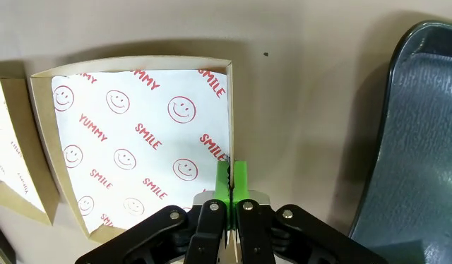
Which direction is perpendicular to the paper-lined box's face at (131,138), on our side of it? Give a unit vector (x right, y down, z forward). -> (-0.07, 0.41, -0.91)
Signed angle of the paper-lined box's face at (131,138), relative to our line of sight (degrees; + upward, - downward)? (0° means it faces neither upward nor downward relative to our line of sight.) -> -28
